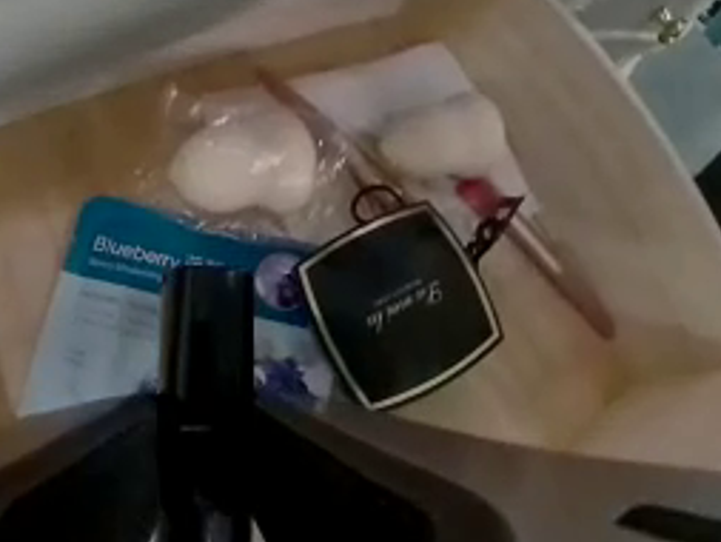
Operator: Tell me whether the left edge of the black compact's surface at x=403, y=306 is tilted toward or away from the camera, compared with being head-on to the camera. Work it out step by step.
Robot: Normal (right, down, forward): x=0.26, y=-0.10, z=-0.96
Result: toward the camera
